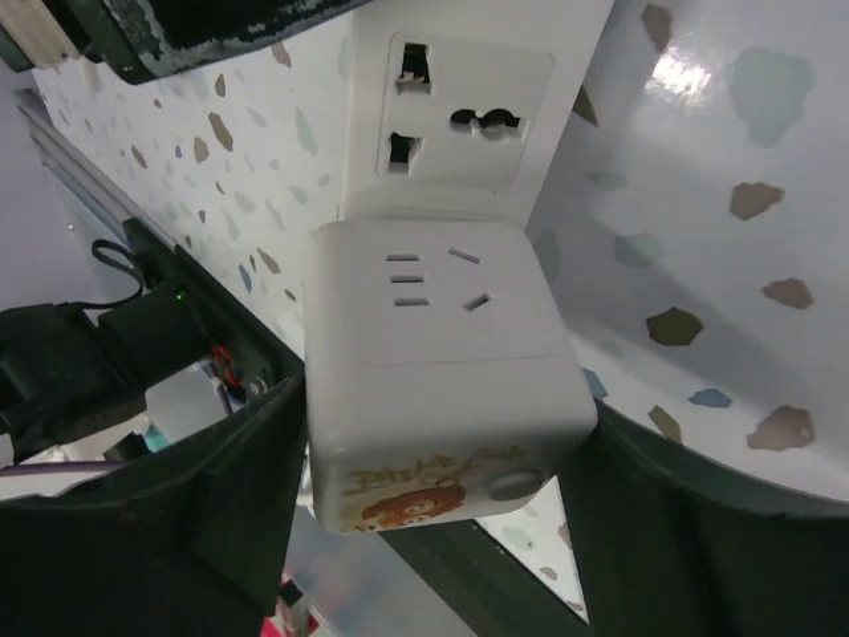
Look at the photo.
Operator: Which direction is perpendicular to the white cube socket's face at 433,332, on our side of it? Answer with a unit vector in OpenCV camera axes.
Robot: x=0.11, y=-0.61, z=-0.78
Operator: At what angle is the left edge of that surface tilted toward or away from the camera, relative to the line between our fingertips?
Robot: 7° toward
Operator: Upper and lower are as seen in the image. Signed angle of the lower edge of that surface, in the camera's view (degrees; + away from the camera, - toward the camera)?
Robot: -37
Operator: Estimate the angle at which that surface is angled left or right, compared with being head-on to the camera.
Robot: 9° right
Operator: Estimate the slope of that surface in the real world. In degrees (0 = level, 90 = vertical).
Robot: 84°
